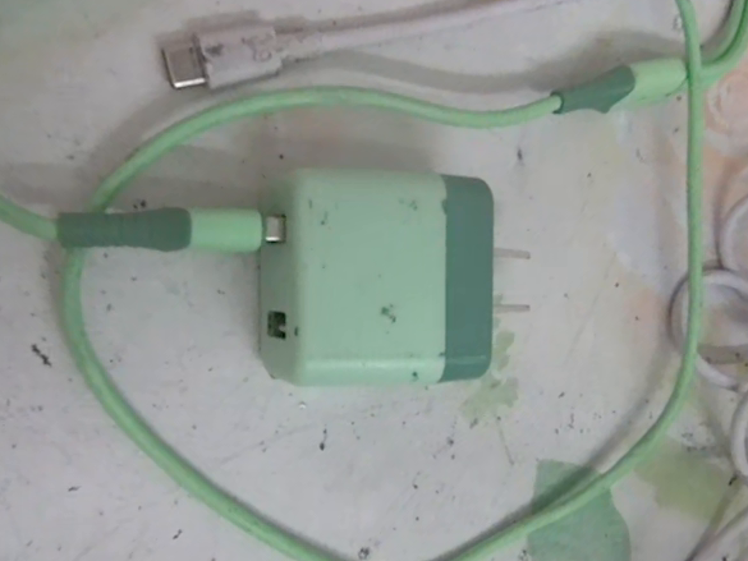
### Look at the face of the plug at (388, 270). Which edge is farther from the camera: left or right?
Right.

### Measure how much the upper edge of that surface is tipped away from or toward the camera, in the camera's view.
0°.

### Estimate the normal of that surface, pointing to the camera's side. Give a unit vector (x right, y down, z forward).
x=0.37, y=0.01, z=-0.93

